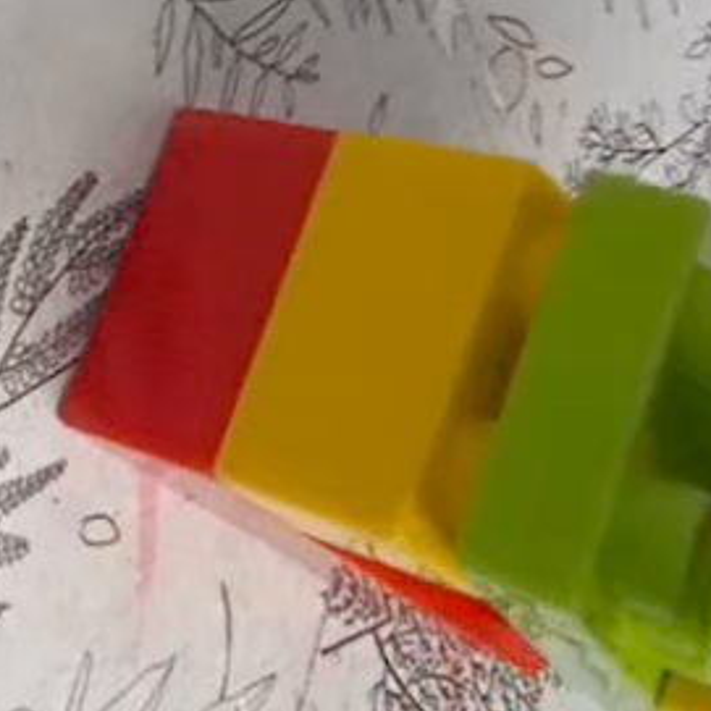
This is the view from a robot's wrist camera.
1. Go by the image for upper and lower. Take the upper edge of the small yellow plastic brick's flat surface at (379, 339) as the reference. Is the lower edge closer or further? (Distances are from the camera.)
Closer
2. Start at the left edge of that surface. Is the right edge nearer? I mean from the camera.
Yes
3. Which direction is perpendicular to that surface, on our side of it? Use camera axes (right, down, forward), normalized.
(-0.42, -0.37, -0.83)
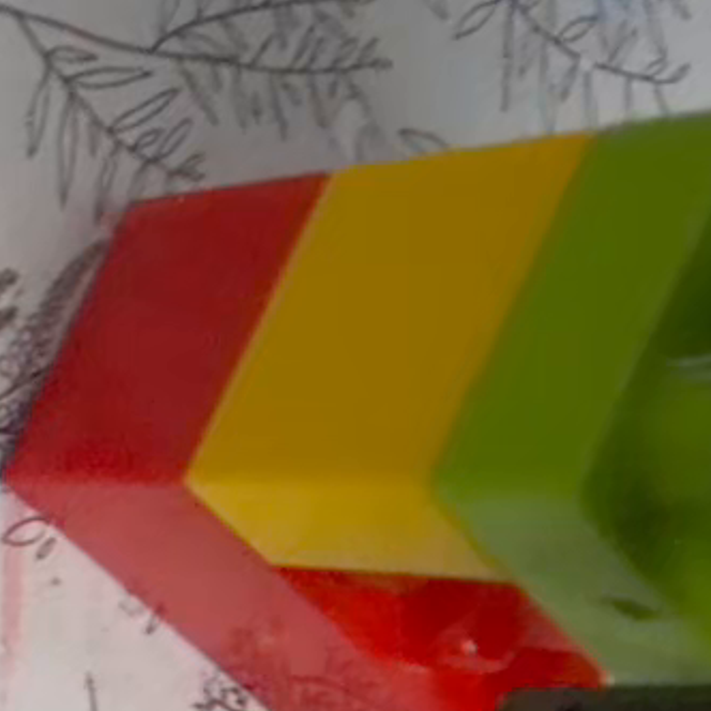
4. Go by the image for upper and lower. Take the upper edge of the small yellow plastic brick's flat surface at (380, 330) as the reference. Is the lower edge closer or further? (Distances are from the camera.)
Closer
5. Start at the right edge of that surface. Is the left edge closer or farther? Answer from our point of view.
Farther
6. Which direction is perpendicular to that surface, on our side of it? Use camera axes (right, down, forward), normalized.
(-0.40, -0.53, -0.75)
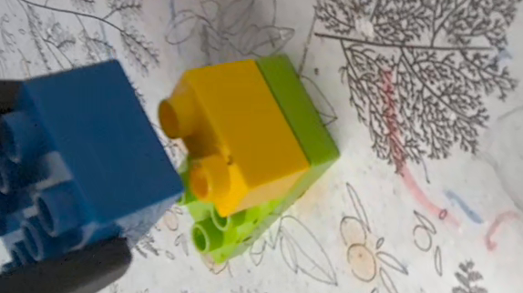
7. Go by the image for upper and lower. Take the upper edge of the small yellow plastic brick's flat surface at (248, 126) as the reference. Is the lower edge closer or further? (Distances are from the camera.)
Closer
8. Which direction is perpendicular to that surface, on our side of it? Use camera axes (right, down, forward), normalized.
(0.34, -0.45, -0.82)
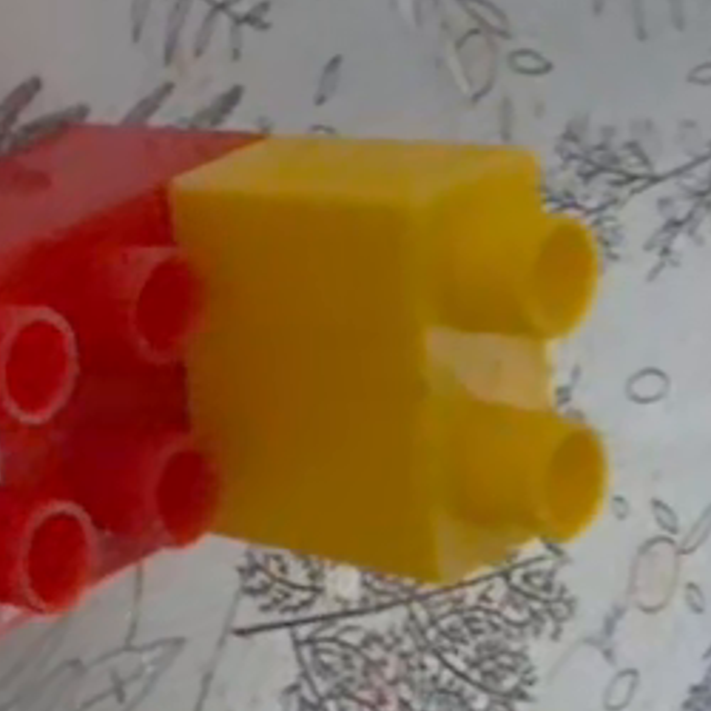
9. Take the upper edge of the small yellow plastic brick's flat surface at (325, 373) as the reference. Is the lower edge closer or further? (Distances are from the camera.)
Further
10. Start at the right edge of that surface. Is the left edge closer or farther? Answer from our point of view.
Farther
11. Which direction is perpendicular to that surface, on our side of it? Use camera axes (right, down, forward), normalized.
(-0.45, 0.30, -0.84)
